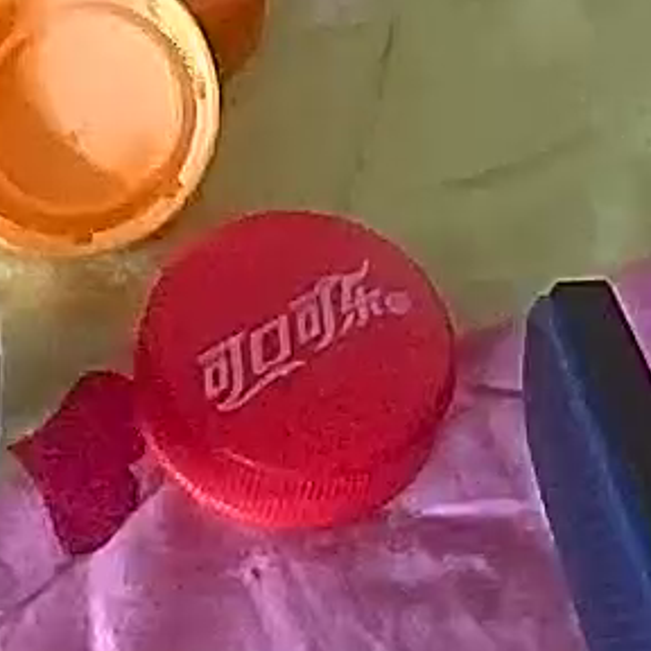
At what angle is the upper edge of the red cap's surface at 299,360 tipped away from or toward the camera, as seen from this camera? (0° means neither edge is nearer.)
Away by 26 degrees.

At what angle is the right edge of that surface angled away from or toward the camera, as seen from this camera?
Away by 5 degrees.

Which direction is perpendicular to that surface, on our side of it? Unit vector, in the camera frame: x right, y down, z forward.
x=0.10, y=-0.46, z=-0.88

